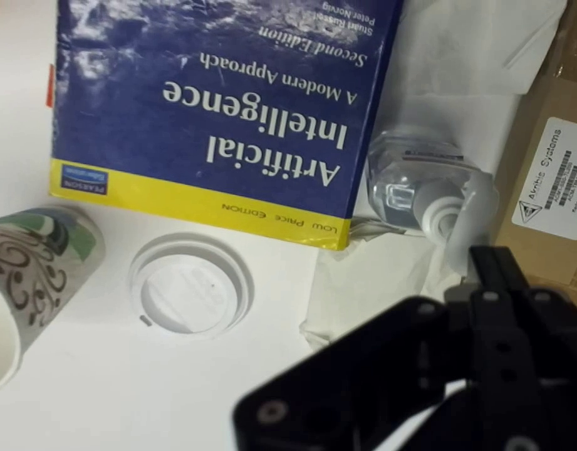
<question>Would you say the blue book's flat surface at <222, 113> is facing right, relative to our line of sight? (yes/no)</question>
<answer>no</answer>
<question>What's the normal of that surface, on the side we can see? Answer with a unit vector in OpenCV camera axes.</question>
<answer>x=-0.07, y=0.35, z=-0.93</answer>
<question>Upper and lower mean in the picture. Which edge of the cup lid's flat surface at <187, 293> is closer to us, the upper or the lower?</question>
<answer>the upper edge</answer>
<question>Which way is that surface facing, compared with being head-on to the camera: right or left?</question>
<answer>left</answer>
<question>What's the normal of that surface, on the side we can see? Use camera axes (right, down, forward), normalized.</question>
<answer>x=-0.10, y=0.36, z=-0.93</answer>
